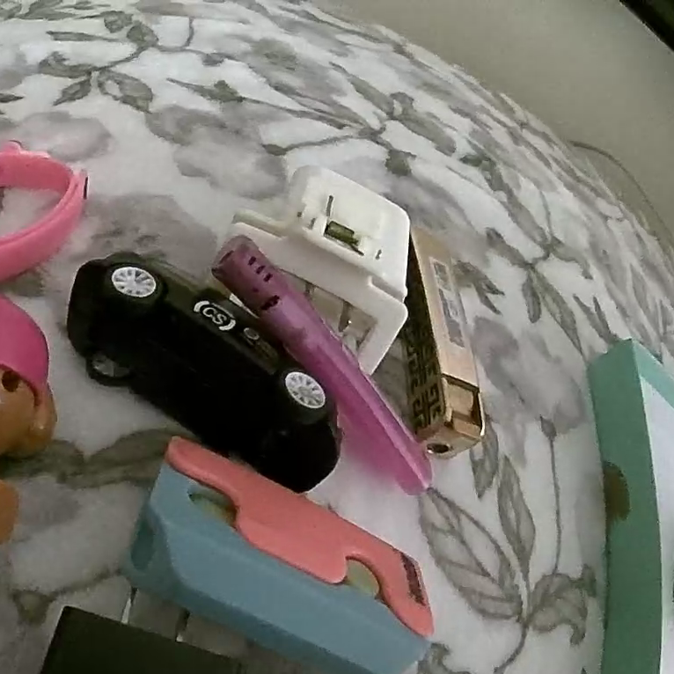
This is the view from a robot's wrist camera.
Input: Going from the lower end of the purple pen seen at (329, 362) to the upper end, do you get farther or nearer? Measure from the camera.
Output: Nearer.
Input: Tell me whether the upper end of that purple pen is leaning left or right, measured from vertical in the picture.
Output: Left.
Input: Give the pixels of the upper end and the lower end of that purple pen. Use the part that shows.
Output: (225, 243) and (417, 493)
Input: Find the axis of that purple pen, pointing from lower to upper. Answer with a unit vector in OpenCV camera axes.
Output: (-0.54, -0.74, -0.40)
